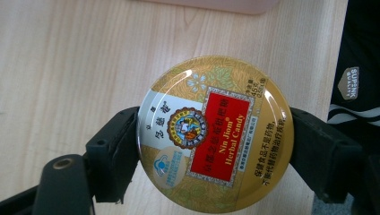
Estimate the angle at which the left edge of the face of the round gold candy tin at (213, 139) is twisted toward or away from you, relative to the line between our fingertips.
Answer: 4° away.
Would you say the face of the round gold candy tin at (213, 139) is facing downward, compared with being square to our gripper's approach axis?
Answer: Nope.
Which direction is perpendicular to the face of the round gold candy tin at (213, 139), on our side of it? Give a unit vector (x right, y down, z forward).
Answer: [-0.07, 0.01, -1.00]
